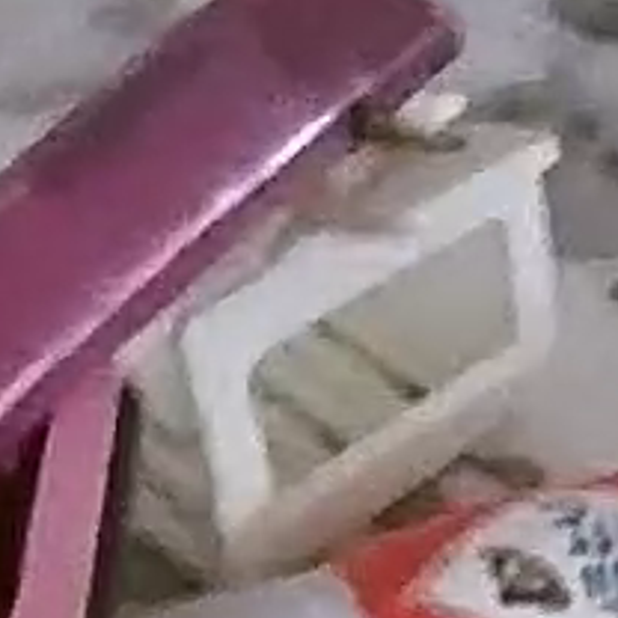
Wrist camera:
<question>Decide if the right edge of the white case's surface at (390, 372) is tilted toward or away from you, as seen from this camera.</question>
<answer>Away.</answer>
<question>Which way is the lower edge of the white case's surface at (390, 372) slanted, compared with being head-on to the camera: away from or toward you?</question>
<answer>Away.</answer>
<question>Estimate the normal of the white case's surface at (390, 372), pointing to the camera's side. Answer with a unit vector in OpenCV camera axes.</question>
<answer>[0.72, 0.24, -0.65]</answer>
